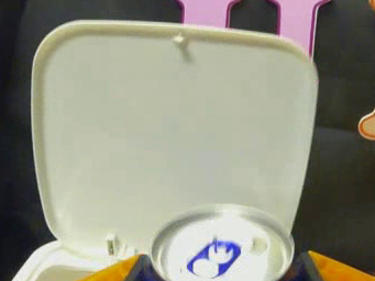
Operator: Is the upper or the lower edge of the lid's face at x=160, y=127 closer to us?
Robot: Upper
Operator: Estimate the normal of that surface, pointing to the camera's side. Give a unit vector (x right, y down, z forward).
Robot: (-0.06, 0.34, -0.94)
